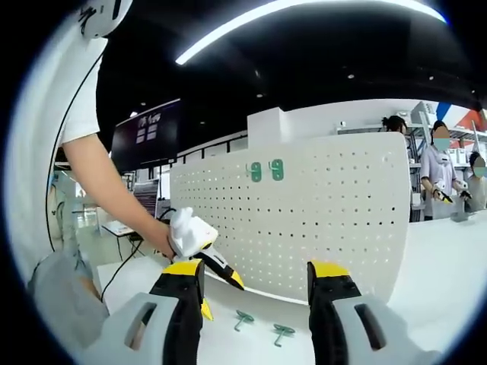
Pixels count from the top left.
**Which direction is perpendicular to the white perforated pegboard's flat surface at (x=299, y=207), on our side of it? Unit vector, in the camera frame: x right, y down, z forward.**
[-0.58, -0.01, -0.82]

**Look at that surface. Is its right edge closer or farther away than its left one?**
Closer.

